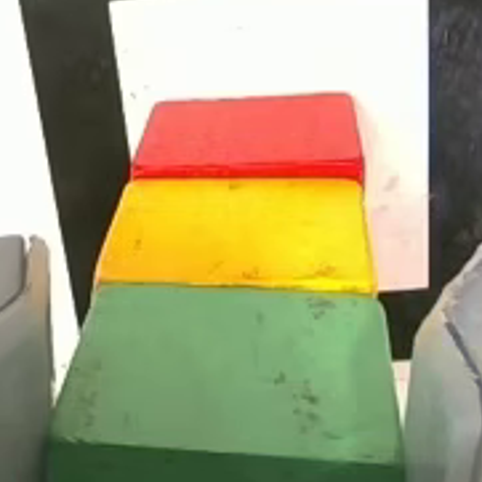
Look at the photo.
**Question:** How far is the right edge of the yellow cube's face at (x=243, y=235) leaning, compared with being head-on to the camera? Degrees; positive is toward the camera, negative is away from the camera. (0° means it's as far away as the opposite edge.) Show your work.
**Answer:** Normal (right, down, forward): (0.00, -0.91, -0.42)
Result: 0

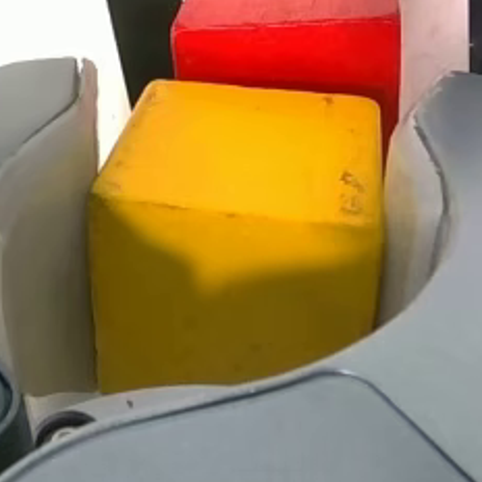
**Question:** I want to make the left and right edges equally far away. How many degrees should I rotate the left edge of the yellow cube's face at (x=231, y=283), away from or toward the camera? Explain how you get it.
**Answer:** Normal (right, down, forward): (-0.13, 0.41, -0.90)
Result: Turn it toward the camera by 9 degrees.

